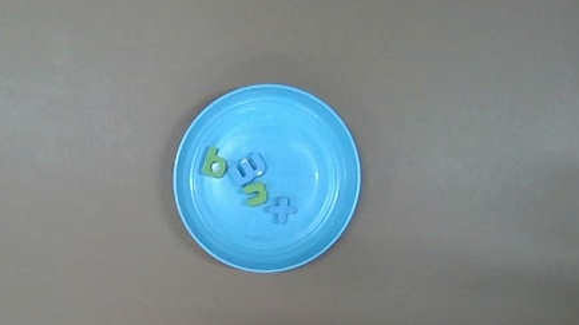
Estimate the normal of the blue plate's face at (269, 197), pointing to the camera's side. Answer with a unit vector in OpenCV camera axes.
x=0.15, y=-0.01, z=-0.99
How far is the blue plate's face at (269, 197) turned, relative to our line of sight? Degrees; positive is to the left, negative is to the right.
-7
